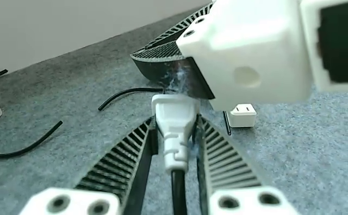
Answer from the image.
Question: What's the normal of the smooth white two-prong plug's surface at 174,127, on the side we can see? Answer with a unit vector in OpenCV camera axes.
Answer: (-0.06, -0.54, -0.84)

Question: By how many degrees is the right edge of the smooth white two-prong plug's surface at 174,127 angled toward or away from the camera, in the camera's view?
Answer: 4° toward.

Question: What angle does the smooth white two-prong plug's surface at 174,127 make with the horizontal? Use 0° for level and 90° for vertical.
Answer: 18°.

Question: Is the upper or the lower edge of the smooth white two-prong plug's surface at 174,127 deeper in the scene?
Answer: Upper.

